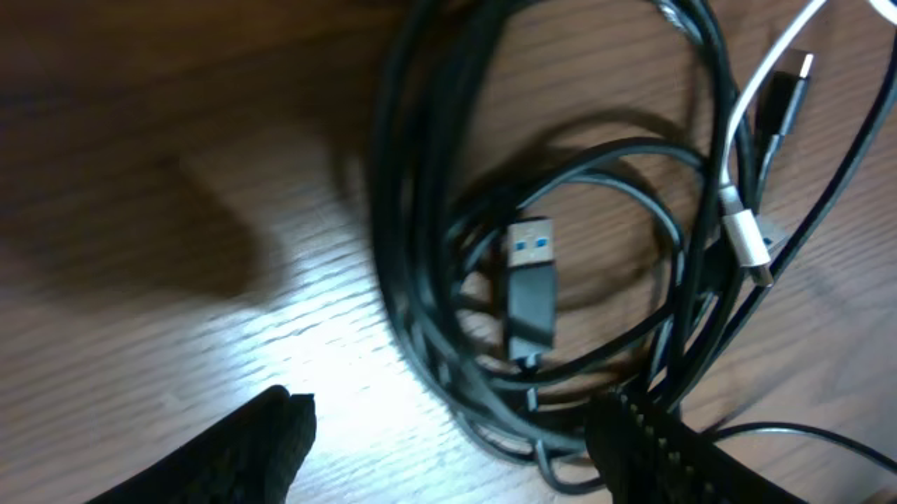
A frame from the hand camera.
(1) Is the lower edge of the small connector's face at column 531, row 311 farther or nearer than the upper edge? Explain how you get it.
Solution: Normal (right, down, forward): (0.28, 0.33, -0.90)
Result: Farther.
